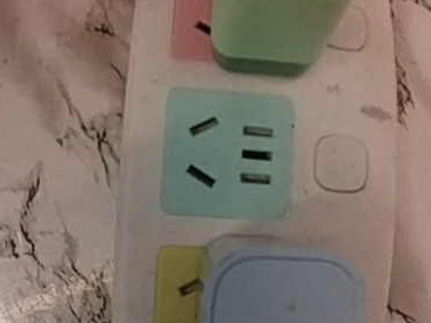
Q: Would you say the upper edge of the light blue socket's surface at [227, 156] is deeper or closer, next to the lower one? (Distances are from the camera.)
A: deeper
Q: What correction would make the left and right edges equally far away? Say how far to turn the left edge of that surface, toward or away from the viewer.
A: turn it away from the viewer by 5 degrees
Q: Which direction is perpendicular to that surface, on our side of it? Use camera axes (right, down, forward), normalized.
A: [0.06, -0.15, -0.99]
